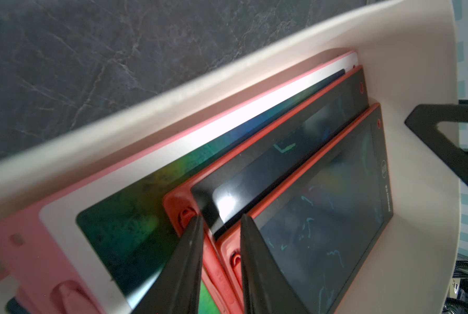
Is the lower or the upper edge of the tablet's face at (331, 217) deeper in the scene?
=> lower
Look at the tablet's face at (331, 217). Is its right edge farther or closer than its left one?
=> farther
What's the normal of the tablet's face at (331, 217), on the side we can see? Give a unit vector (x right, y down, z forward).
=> [0.55, 0.11, -0.83]
